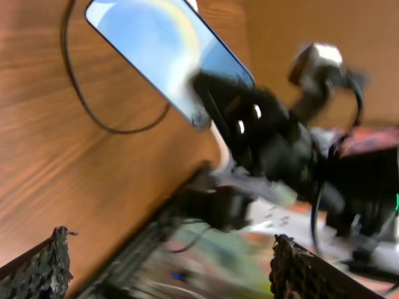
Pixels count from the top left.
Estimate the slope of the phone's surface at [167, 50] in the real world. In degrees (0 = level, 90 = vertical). 59 degrees
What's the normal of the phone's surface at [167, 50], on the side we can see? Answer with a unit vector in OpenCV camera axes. [0.03, 0.43, -0.90]
